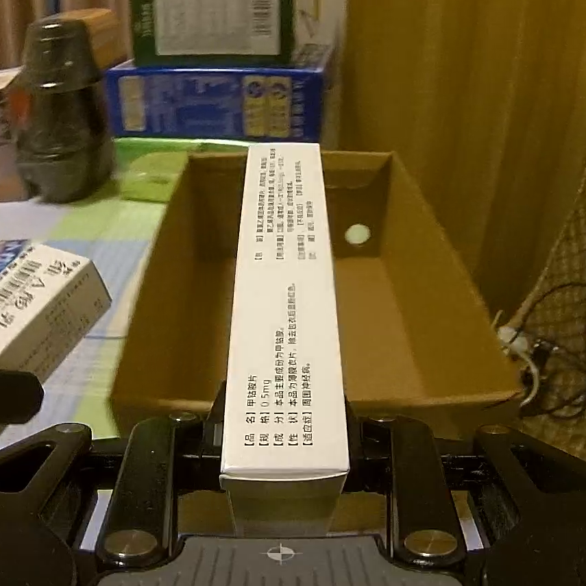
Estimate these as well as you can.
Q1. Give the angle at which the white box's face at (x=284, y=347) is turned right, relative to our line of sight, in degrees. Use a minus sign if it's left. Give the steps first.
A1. Normal (right, down, forward): [-0.01, -0.71, -0.71]
Result: -1

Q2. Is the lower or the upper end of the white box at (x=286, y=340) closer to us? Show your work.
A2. Ends: upper (x=284, y=143); lower (x=287, y=536)
Axis, lower to upper (right, down, forward): [-0.02, -0.71, 0.70]
Result: Lower.

